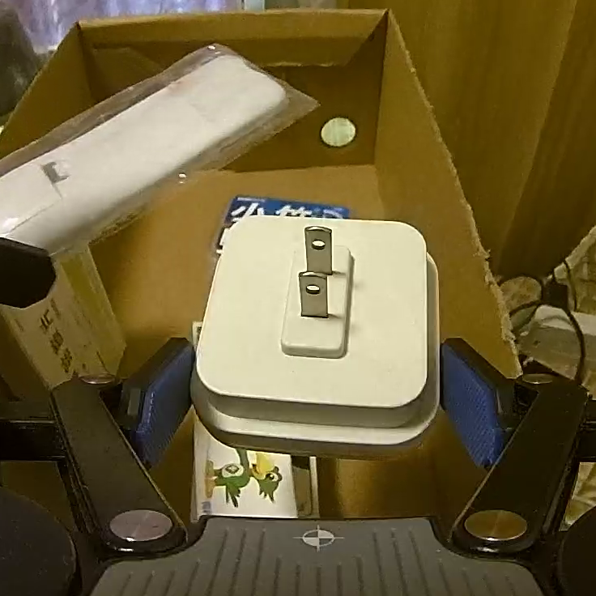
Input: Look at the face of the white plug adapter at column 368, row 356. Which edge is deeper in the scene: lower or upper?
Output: Upper
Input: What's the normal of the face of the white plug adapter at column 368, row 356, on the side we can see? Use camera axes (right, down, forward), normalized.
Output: x=-0.07, y=-0.53, z=-0.85
